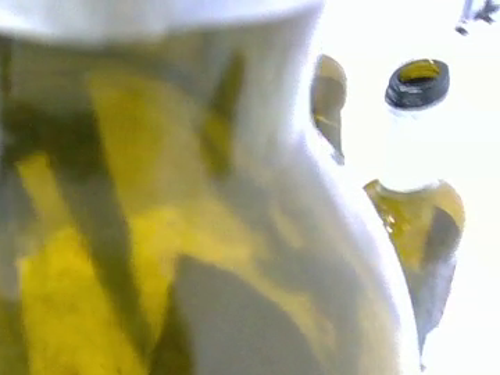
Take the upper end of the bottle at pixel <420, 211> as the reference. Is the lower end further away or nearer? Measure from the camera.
further away

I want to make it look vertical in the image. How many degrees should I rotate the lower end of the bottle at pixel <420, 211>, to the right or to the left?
turn it 7° to the left

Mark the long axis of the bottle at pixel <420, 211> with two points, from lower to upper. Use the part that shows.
<437, 351> and <402, 64>

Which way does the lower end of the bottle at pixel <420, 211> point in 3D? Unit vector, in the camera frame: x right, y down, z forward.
(0.31, 0.75, 0.58)

